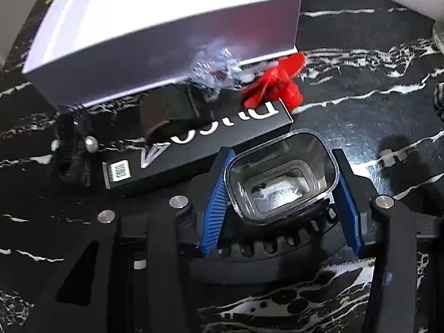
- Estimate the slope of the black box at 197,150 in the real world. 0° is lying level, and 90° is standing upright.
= 3°.
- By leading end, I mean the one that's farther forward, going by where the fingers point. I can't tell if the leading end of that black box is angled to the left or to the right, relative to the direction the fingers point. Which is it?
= To the right.
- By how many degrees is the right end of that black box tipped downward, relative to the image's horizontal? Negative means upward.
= -24
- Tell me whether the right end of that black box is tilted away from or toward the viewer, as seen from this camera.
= Toward the viewer.
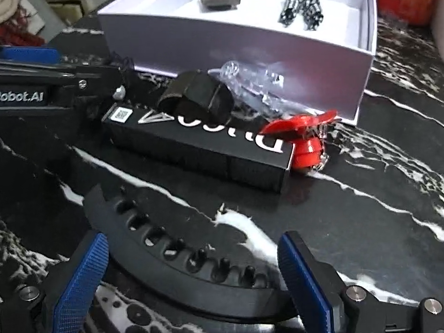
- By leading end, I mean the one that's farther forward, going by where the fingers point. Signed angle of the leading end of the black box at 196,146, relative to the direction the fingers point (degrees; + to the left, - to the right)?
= 65
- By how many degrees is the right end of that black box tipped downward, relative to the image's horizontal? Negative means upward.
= 15
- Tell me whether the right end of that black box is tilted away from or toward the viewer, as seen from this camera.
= Toward the viewer.
